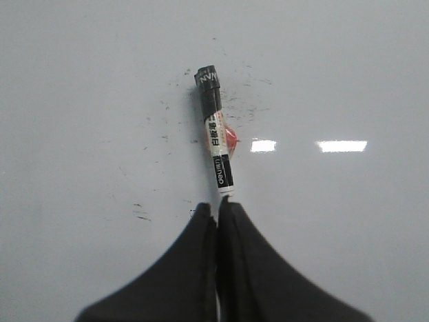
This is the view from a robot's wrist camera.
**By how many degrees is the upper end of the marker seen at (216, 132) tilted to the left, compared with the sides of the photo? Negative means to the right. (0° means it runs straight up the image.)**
10

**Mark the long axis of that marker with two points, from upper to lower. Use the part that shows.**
(204, 66) and (227, 196)

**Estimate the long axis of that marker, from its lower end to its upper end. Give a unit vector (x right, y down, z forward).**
[-0.17, -0.98, -0.04]

